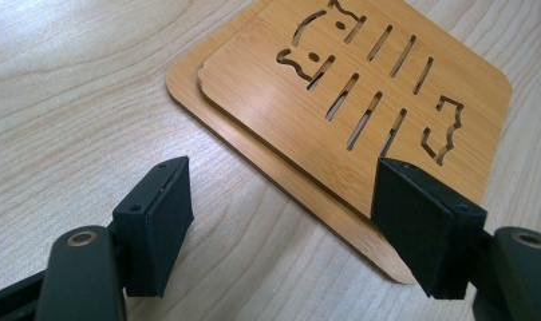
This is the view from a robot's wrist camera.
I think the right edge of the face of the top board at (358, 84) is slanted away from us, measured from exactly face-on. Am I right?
Yes.
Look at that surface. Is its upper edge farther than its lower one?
Yes.
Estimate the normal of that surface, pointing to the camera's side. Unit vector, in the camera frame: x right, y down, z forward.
x=0.28, y=-0.35, z=-0.89
